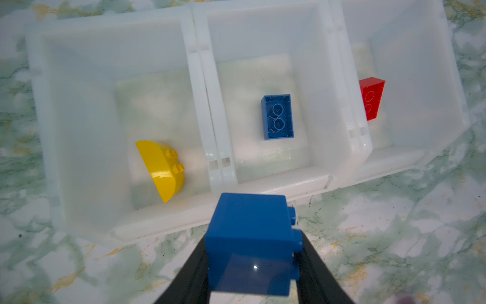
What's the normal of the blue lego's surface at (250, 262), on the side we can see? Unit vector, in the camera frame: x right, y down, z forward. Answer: x=-0.09, y=0.23, z=-0.97
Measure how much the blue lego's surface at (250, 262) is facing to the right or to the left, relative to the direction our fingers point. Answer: 3° to the left
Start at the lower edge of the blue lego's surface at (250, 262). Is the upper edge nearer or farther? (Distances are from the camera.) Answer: nearer
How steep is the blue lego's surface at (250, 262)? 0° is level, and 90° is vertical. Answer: 15°
